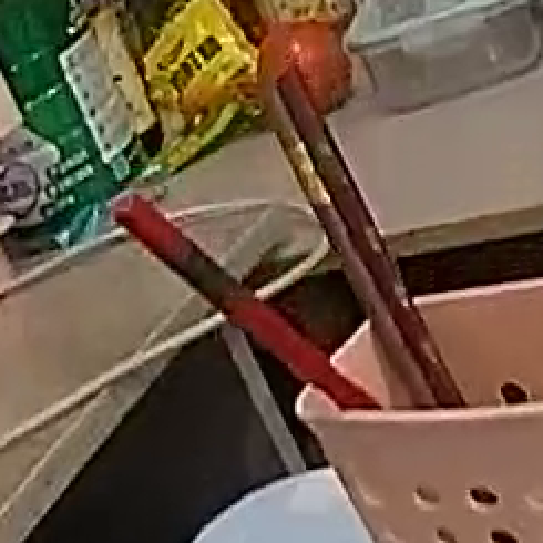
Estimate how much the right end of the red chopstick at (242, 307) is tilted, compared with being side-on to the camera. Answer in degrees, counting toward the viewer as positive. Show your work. Ends: right (371, 413); left (116, 199)
Axis, left to right (right, down, forward): (0.70, 0.59, 0.40)
Result: -24
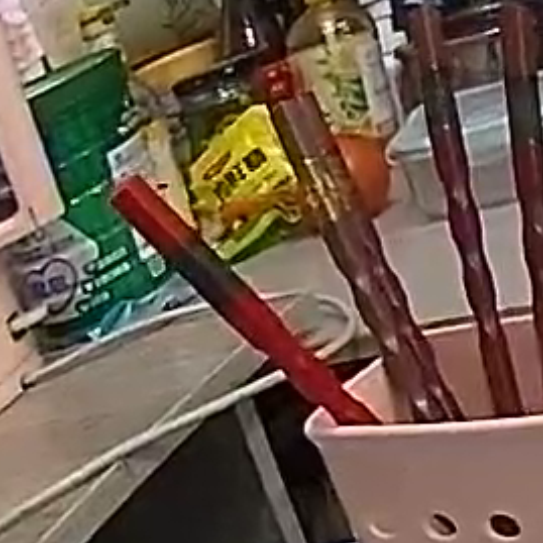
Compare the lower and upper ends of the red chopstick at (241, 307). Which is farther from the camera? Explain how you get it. Ends: upper (119, 181); lower (367, 432)
Axis, lower to upper (right, down, forward): (-0.68, -0.69, -0.25)
Result: lower
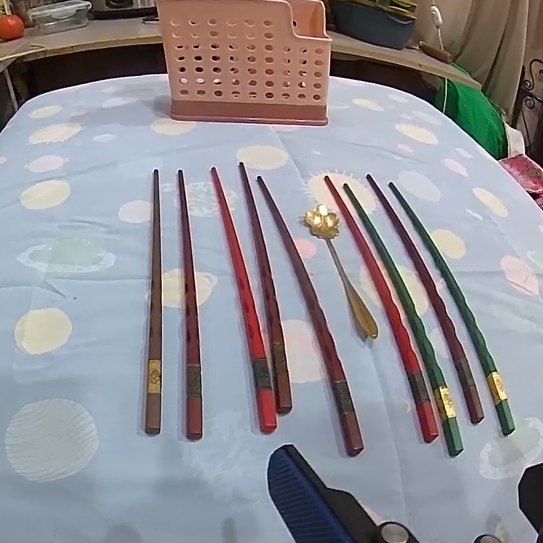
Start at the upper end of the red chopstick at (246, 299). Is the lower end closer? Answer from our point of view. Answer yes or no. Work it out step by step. Ends: lower (269, 433); upper (212, 167)
Axis, upper to lower (right, down, forward): (0.21, 0.68, -0.70)
Result: yes
